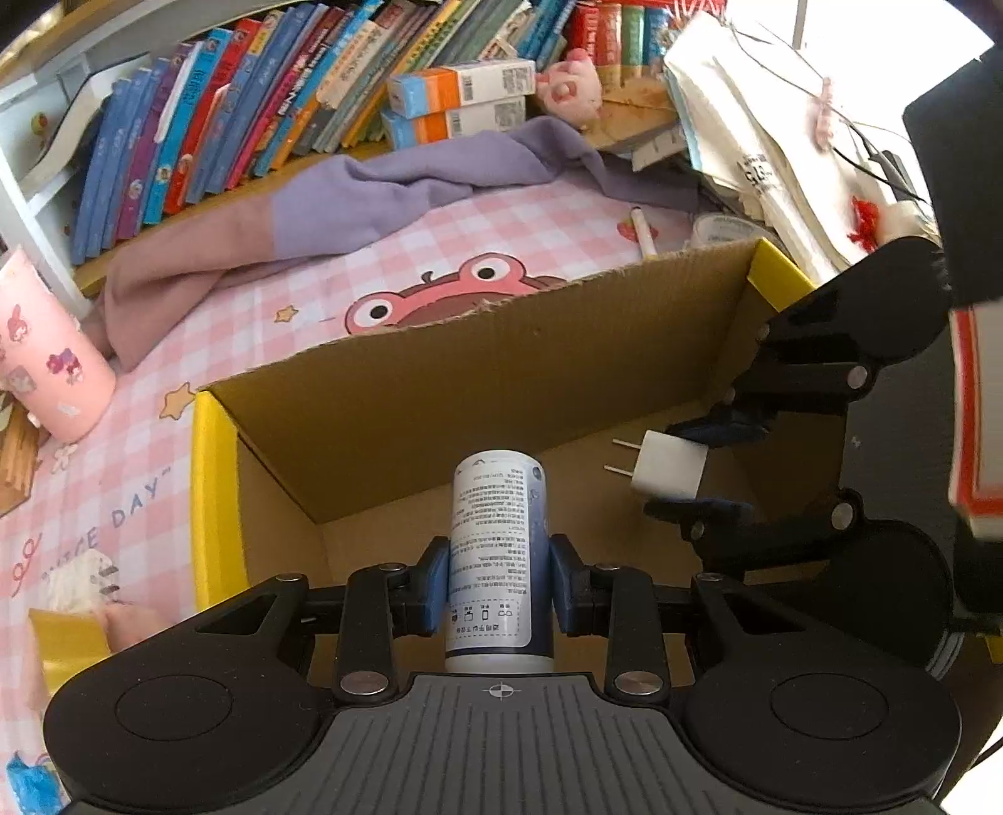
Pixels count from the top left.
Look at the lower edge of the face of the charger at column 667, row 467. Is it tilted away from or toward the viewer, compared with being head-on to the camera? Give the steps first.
Normal (right, down, forward): [-0.38, -0.28, -0.88]
Result: Toward.
